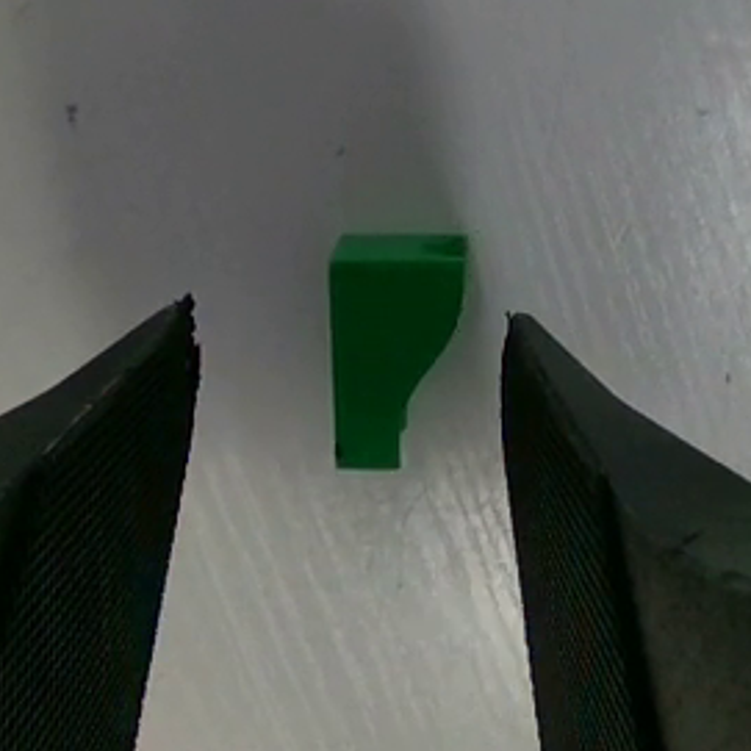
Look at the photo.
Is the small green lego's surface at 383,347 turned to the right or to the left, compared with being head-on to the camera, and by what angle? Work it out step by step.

Normal (right, down, forward): (-0.08, 0.37, -0.93)
Result: 5° left

